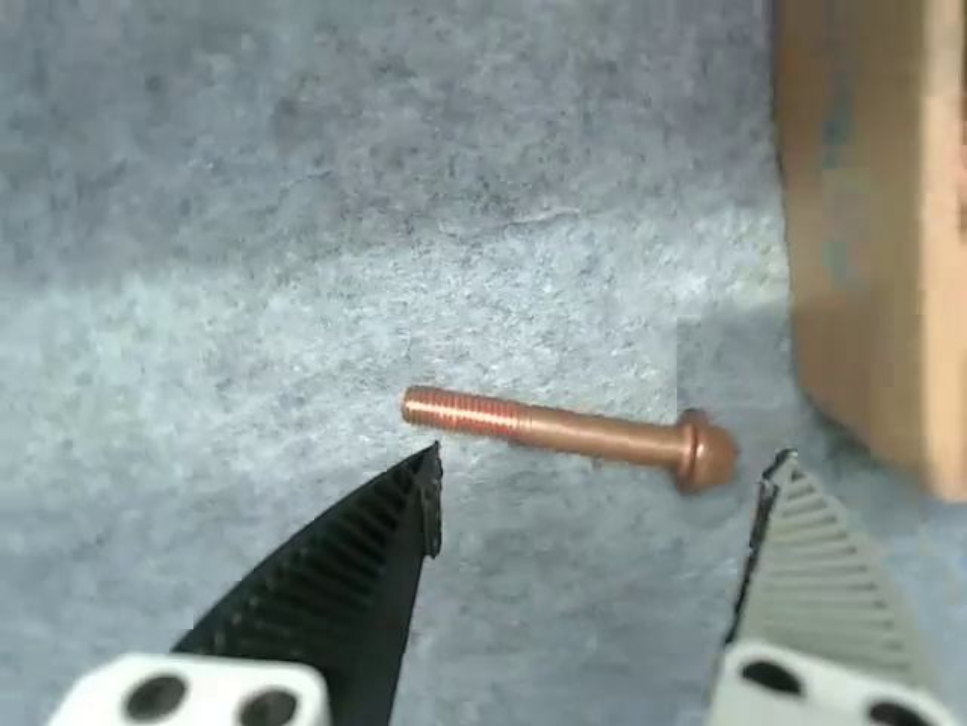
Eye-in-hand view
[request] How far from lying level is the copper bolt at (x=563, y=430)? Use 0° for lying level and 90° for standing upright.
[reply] 3°
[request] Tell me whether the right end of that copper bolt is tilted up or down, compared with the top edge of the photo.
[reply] down
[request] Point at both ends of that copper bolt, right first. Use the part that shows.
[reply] (x=737, y=461) and (x=401, y=402)
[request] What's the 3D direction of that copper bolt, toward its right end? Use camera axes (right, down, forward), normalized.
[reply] (0.99, 0.17, -0.01)
